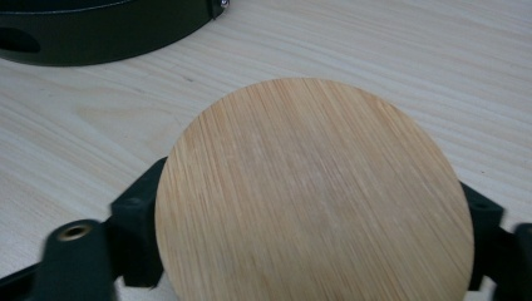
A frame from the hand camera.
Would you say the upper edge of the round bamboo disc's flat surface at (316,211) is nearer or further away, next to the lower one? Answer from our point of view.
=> Further away
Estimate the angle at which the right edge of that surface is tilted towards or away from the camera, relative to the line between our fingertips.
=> Towards the camera by 1 deg
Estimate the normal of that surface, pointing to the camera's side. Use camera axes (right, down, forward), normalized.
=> [0.00, -0.49, -0.87]
